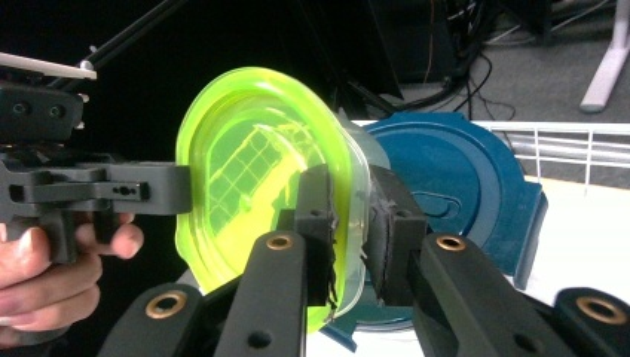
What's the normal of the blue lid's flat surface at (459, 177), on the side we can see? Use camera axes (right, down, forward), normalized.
[-0.46, -0.62, -0.64]
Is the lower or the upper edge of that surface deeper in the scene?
Upper
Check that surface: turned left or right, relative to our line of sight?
Left
